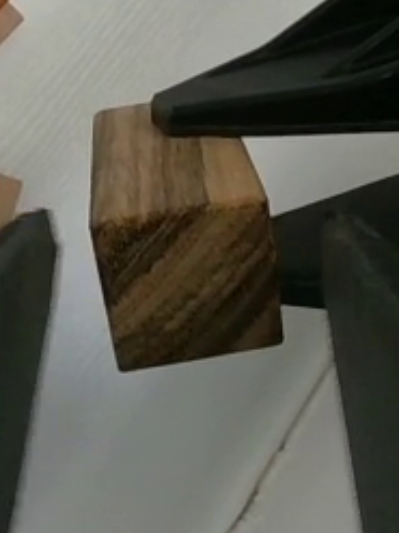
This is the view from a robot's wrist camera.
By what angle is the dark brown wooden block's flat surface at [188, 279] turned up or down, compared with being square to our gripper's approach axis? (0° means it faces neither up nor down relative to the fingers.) Up by 30°.
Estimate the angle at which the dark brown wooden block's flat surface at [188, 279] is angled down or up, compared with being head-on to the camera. Down by 30°.
